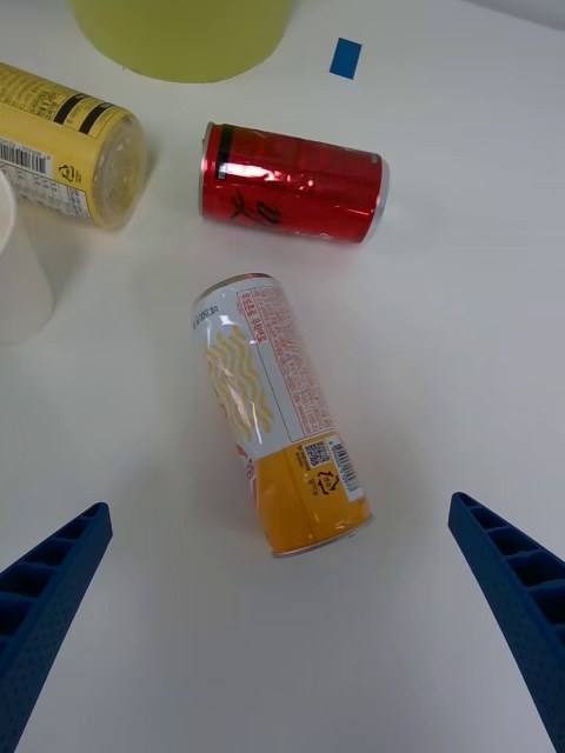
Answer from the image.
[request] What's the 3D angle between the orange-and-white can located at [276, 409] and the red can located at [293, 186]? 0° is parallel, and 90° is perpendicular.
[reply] 65°
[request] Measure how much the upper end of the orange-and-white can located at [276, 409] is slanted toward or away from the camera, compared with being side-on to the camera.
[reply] 9° away
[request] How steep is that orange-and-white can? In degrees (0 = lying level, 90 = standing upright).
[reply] 0°
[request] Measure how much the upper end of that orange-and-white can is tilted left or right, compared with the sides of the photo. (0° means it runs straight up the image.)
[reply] 19° left
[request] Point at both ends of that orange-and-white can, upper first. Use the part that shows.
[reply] [231, 279] and [323, 545]
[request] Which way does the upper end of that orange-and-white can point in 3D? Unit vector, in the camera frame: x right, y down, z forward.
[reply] [-0.33, -0.92, 0.21]
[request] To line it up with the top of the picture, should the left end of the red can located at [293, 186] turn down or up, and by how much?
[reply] turn it 11° down
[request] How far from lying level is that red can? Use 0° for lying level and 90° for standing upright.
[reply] 0°
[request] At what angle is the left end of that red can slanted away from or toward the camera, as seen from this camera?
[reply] 4° toward
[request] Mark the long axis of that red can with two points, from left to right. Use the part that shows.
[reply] [201, 169] and [385, 204]
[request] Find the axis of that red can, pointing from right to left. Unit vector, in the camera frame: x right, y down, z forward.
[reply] [-0.98, -0.14, -0.11]
